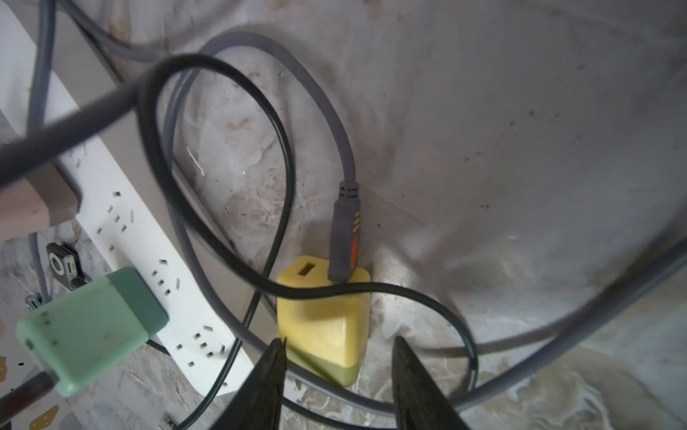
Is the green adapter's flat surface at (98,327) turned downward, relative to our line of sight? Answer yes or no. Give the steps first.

Normal (right, down, forward): (0.77, -0.50, -0.40)
Result: No.

